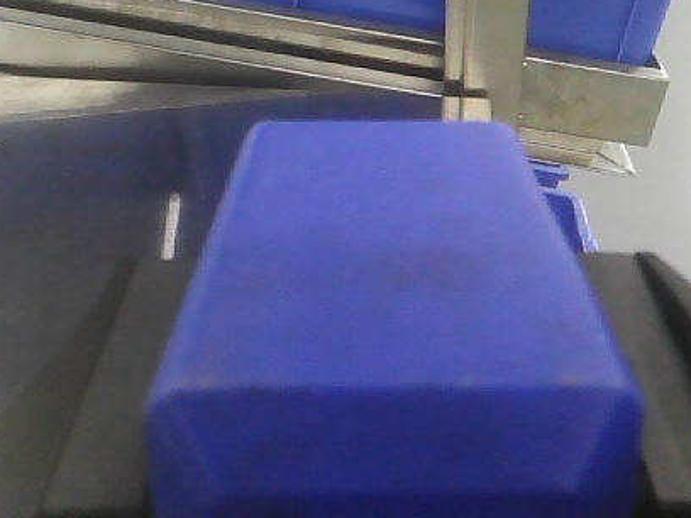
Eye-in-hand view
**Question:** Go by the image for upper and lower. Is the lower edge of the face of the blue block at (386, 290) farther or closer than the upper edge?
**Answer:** Closer

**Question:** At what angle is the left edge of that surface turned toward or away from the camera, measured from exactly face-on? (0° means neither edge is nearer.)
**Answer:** 3 degrees away

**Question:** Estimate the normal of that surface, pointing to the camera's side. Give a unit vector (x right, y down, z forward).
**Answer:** [-0.05, -0.82, -0.56]

